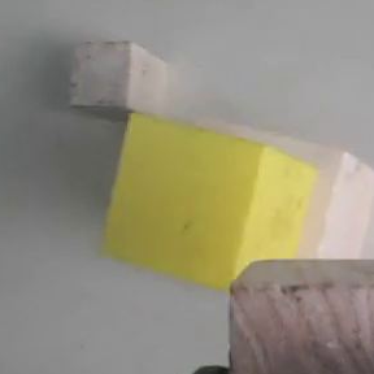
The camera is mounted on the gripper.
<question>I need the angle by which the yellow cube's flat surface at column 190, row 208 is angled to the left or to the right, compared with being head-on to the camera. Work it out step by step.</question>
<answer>Normal (right, down, forward): [-0.48, -0.11, -0.87]
Result: left by 28 degrees</answer>
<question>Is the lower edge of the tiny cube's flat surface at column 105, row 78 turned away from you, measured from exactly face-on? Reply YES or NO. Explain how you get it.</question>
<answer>Normal (right, down, forward): [-0.49, -0.08, -0.87]
Result: NO</answer>
